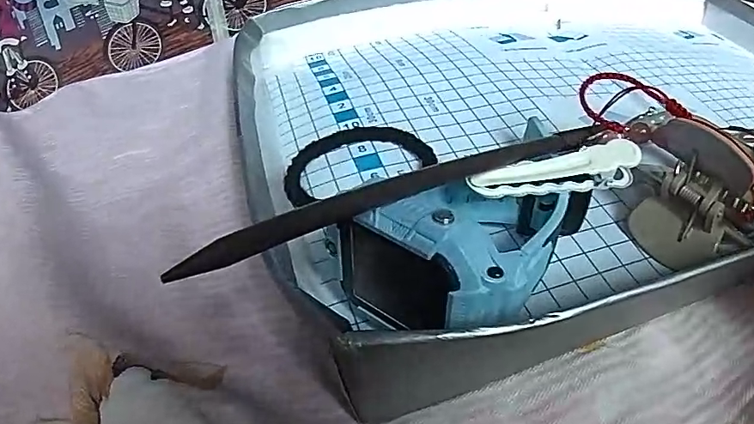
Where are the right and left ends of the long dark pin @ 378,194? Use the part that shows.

605,132 and 161,279

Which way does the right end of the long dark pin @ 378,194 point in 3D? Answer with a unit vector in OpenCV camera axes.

(0.76, -0.27, 0.60)

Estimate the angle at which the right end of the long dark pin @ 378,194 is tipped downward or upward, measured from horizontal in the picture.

18° upward.

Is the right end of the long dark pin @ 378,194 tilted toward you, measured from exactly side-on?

No.

